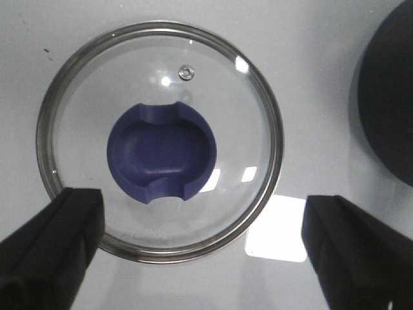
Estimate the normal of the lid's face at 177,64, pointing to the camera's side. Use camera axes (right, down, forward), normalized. [0.10, 0.11, -0.99]
